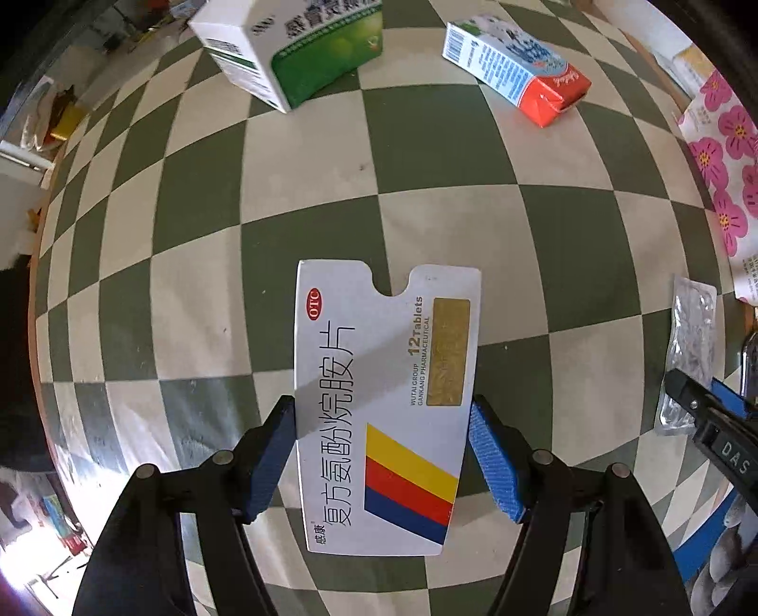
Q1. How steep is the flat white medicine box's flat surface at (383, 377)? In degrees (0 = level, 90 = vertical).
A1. 5°

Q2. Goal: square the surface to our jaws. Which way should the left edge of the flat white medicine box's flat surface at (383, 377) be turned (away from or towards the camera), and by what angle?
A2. Turn it away from the camera by 1°

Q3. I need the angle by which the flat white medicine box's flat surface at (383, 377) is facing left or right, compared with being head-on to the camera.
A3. Right by 2°

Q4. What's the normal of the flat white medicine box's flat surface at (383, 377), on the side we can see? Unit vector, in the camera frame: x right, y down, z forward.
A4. (0.02, -0.04, -1.00)

